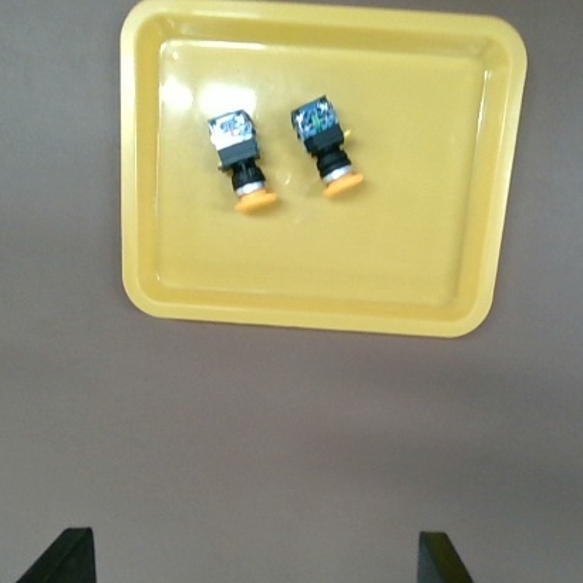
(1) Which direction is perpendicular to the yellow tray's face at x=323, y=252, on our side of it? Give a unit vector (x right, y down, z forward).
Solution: [-0.04, 0.15, -0.99]
